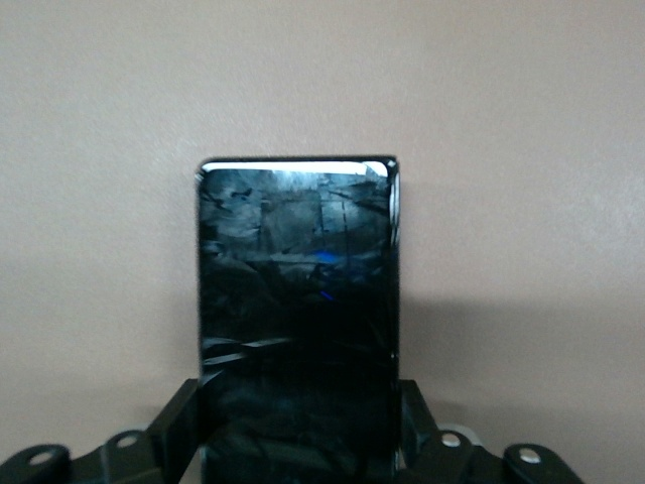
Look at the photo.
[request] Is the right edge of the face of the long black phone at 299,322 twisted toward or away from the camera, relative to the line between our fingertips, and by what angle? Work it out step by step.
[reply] Normal (right, down, forward): x=-0.07, y=0.05, z=-1.00
Line between the fingertips: x=1.00, y=-0.02, z=-0.01
Result: Toward by 4°.
